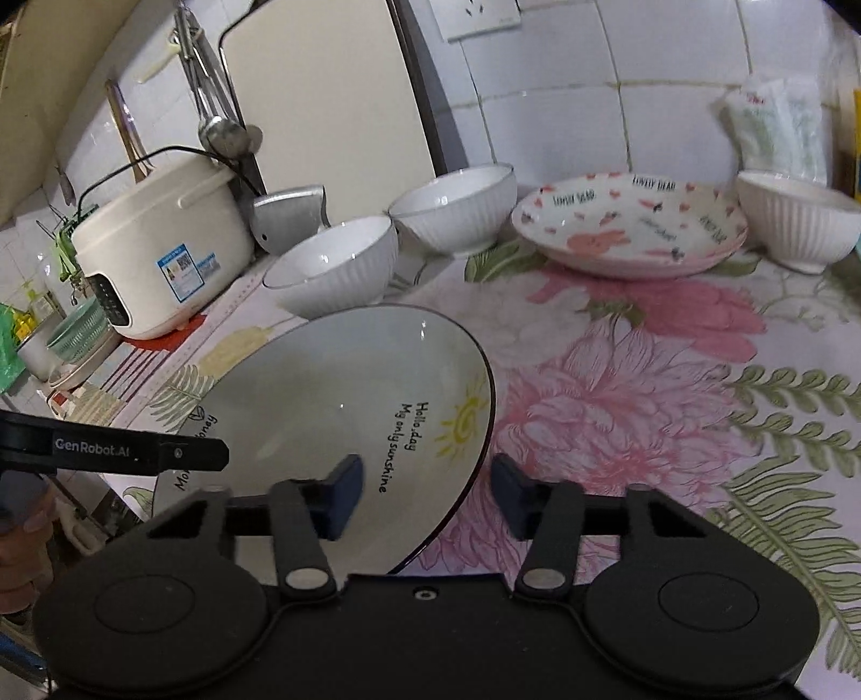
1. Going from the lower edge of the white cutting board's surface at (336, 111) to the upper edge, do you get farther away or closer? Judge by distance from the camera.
Closer.
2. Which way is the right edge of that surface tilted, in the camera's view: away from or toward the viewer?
Toward the viewer.
